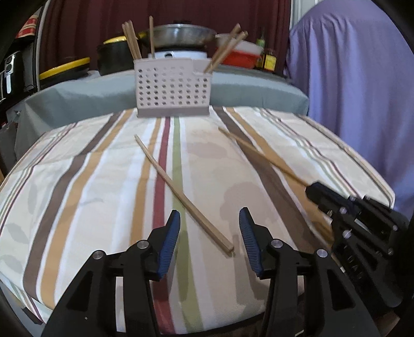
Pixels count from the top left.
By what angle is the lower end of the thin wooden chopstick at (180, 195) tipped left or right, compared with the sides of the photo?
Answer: 40 deg right
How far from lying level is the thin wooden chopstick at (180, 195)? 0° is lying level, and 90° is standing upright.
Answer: 1 deg
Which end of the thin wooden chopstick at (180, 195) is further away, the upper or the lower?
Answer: the upper end
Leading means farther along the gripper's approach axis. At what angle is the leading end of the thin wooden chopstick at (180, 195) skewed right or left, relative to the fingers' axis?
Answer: 42 deg left
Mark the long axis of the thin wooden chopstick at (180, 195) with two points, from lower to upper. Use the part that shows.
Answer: (231, 251) and (133, 135)
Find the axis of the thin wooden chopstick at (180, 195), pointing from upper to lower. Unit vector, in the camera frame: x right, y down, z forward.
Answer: x=0.61, y=0.52, z=-0.59
